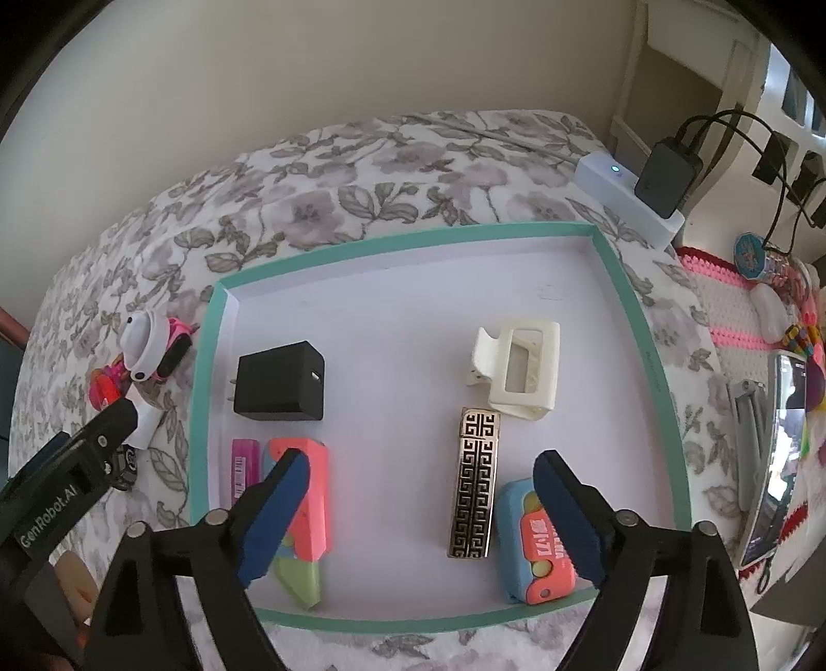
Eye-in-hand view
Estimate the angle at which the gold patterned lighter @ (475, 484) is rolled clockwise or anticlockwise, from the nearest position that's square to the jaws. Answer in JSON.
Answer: {"direction": "clockwise", "degrees": 4}
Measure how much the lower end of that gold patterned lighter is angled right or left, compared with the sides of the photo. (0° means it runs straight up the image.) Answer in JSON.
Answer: {"direction": "left", "degrees": 3}
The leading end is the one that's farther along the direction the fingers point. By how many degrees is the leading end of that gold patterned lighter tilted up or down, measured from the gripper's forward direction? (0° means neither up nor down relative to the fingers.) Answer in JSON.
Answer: {"direction": "up", "degrees": 55}
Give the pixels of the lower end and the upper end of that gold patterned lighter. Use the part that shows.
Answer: (470, 559) and (478, 408)
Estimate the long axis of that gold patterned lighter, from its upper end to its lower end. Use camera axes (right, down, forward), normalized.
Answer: (-0.07, 0.90, -0.43)
